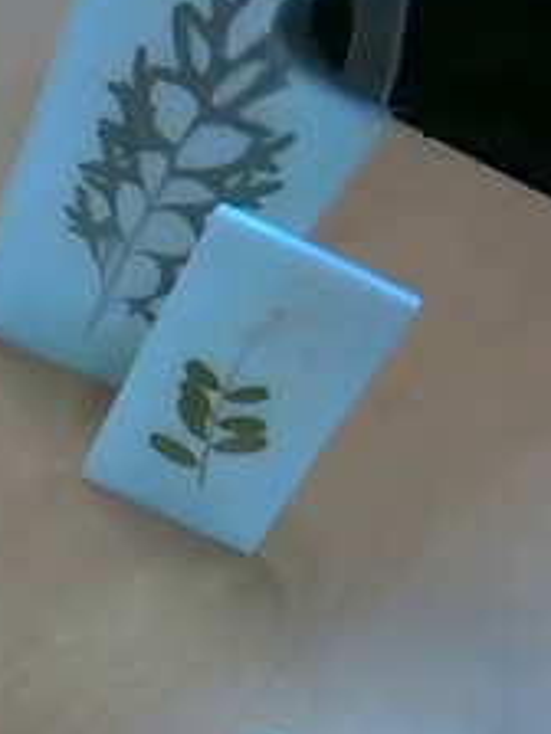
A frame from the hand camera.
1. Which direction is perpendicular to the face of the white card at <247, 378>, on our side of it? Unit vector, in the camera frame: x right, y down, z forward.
x=-0.13, y=0.39, z=-0.91
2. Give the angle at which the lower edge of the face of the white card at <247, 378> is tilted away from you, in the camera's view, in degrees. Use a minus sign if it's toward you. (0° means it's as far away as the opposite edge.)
24
